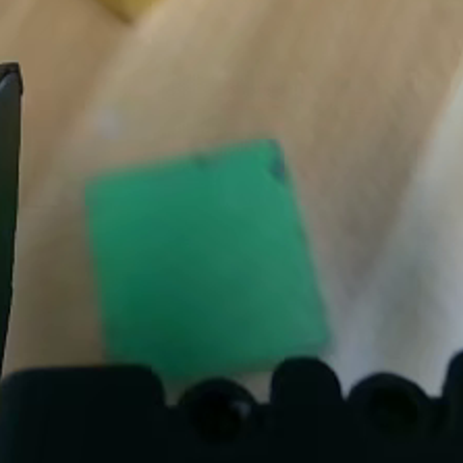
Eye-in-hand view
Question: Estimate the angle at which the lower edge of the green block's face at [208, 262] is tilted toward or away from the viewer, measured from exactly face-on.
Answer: 6° toward.

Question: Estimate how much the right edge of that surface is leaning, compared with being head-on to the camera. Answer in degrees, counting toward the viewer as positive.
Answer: 4

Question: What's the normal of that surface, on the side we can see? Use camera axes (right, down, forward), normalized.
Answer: [-0.04, -0.15, -0.99]

